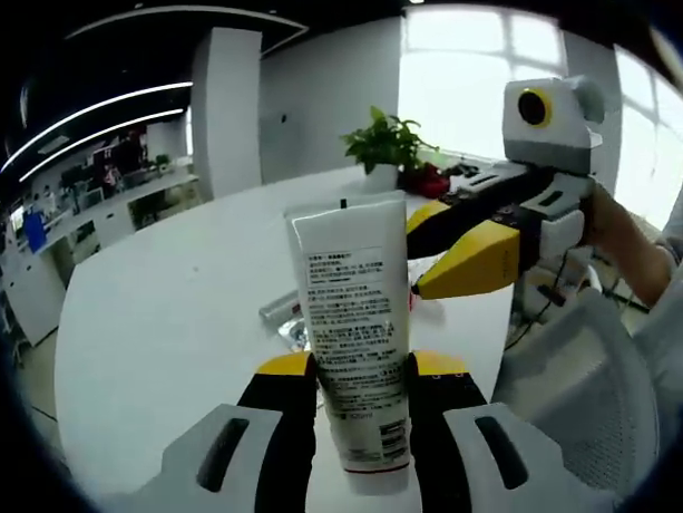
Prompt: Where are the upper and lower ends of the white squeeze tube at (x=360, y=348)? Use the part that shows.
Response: (x=340, y=198) and (x=382, y=494)

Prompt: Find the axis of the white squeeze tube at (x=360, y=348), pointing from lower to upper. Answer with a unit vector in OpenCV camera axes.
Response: (-0.13, -0.98, -0.12)

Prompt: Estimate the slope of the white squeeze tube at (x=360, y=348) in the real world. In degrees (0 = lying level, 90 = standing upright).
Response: 66 deg

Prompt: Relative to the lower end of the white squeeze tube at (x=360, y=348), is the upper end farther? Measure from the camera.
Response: nope

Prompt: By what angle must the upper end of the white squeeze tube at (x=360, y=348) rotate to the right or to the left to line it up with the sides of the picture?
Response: turn it right by 8 deg

